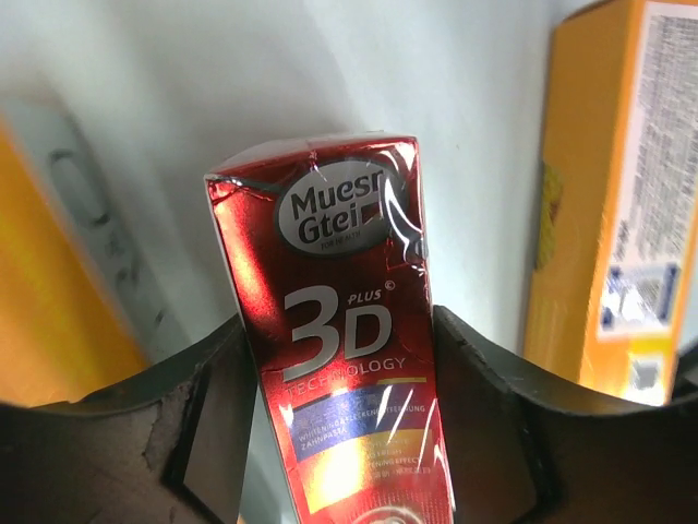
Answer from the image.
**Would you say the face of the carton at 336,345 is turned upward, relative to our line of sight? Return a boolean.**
false

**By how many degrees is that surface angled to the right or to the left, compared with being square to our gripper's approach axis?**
right by 6 deg

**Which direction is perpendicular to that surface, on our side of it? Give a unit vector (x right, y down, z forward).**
(0.07, 0.27, -0.96)

